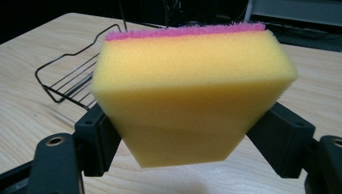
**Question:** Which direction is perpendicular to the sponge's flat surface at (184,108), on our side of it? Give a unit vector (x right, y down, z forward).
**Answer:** (0.06, 0.82, -0.56)

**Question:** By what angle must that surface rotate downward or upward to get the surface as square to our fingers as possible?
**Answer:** Turn it 38 deg up.

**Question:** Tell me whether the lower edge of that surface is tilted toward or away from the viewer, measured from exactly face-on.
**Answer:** Away.

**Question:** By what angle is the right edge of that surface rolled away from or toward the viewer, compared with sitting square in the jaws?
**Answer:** 3 deg away.

